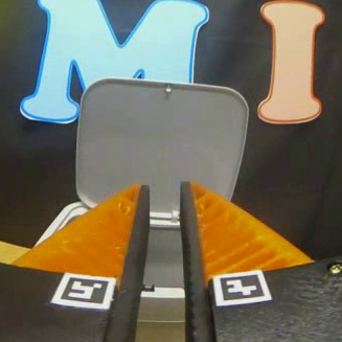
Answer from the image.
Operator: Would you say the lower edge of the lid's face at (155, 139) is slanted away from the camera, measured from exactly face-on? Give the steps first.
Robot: Normal (right, down, forward): x=0.10, y=0.39, z=-0.91
Result: Yep
